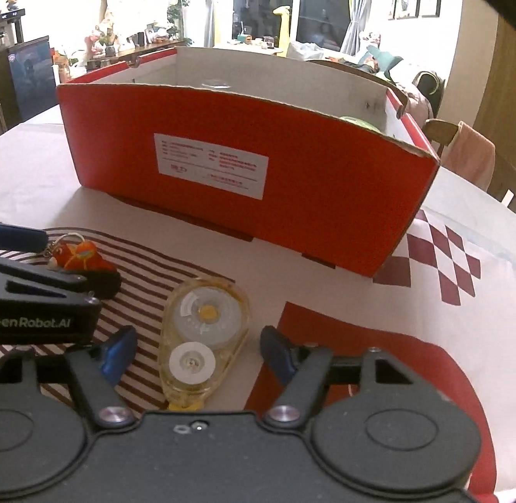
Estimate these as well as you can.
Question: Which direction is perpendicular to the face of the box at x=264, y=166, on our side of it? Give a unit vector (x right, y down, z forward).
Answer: x=-0.30, y=0.71, z=-0.63

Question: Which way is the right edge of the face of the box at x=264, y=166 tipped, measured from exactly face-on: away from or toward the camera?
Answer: Toward the camera

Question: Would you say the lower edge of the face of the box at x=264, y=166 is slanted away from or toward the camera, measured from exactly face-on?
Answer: Away from the camera

